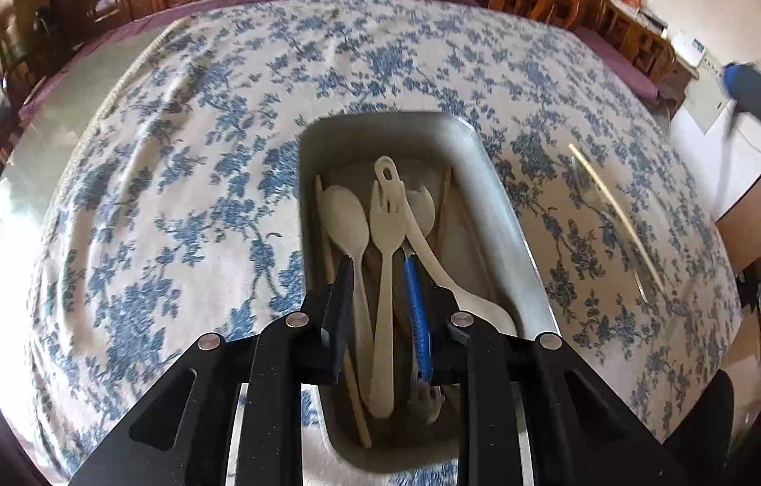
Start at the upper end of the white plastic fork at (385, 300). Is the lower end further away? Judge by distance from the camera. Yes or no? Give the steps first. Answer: Ends: lower (382, 417); upper (387, 181)
Axis, upper to lower (right, down, forward): x=-0.03, y=0.91, z=-0.40
Result: no
